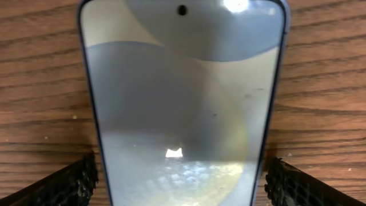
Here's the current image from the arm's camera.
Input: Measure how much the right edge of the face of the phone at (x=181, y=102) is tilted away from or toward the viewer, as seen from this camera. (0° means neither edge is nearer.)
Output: 0 deg
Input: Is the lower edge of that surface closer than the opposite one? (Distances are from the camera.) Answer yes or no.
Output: no
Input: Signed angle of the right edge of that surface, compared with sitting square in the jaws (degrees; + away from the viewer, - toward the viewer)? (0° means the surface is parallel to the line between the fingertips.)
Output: 1
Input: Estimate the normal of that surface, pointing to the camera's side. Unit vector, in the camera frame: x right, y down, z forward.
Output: x=0.01, y=0.35, z=-0.94
